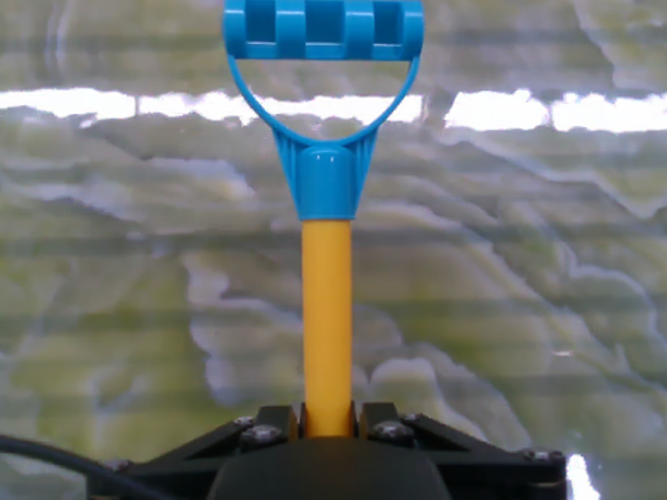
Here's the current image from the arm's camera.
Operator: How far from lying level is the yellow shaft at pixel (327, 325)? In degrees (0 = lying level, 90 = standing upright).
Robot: 13°
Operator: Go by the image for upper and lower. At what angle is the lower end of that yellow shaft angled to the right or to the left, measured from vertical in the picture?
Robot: to the right by 1°
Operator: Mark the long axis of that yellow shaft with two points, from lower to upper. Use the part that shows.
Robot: (329, 435) and (326, 220)
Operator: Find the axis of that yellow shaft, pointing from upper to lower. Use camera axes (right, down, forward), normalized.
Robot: x=0.01, y=1.00, z=-0.03
